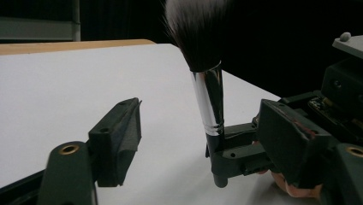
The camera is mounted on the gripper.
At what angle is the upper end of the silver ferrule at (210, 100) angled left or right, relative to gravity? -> left by 24°
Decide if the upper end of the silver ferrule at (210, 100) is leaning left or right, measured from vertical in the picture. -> left
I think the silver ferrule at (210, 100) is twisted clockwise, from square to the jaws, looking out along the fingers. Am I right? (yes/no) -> no
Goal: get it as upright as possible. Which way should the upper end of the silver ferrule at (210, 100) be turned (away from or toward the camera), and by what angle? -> turn it away from the camera by 16°
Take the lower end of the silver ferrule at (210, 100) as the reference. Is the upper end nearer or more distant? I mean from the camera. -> nearer
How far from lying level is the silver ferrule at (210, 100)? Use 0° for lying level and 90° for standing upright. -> 62°
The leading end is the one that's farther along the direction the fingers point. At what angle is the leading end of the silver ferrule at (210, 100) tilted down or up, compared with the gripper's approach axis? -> down by 69°
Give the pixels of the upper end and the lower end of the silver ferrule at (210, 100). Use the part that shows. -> (205, 65) and (215, 135)
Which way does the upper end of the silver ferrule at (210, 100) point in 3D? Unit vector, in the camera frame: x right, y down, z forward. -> x=-0.20, y=-0.77, z=-0.60
